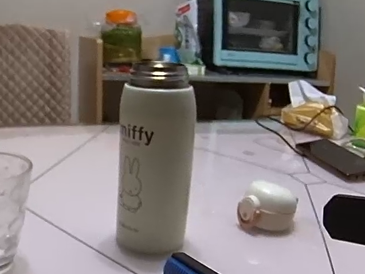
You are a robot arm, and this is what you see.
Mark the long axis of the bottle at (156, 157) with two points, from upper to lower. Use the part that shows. (158, 61) and (149, 253)
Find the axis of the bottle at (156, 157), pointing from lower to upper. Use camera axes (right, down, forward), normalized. x=0.05, y=-0.97, z=-0.24
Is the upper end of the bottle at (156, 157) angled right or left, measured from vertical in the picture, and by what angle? Right by 3°
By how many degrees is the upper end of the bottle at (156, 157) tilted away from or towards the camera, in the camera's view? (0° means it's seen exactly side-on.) Towards the camera by 17°
